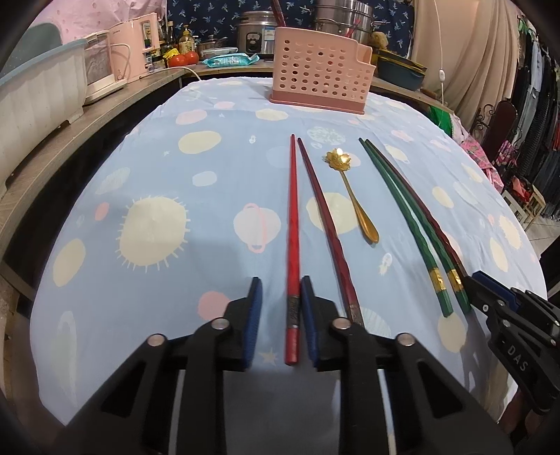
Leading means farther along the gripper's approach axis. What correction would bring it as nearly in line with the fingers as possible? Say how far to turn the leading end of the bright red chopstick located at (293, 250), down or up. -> turn it down by 35°
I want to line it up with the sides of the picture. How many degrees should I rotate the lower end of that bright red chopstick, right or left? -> 0°
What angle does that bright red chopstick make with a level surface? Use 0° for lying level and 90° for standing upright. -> 0°
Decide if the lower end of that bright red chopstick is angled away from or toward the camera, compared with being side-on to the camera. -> toward
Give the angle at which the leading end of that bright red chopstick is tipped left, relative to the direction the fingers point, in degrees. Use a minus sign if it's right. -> -3
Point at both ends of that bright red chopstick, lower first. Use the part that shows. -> (291, 364) and (292, 134)
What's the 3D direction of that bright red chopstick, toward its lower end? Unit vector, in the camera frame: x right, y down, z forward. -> x=-0.04, y=0.77, z=-0.64
